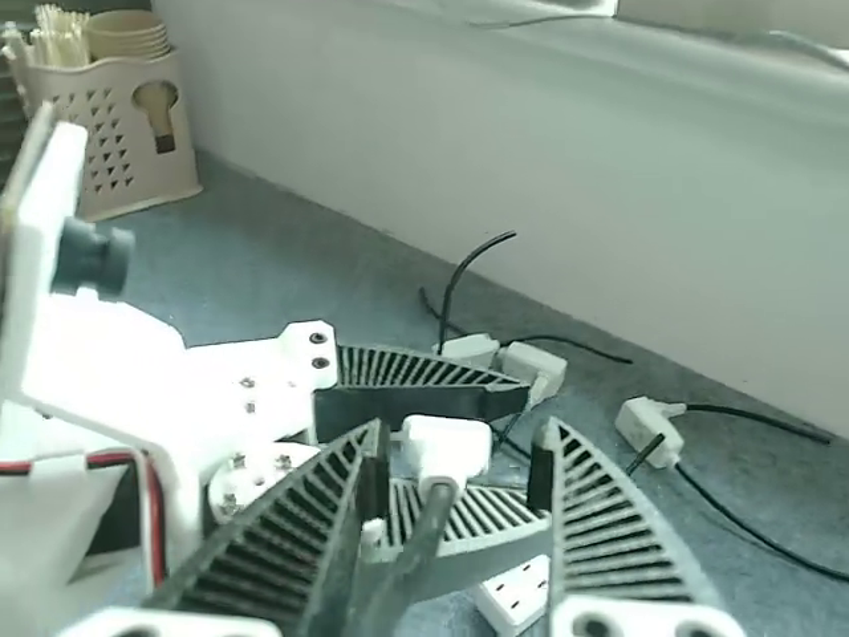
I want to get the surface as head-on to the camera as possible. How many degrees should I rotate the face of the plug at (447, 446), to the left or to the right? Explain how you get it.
Normal (right, down, forward): [0.01, -0.91, -0.42]
Result: Turn it 3 degrees left.

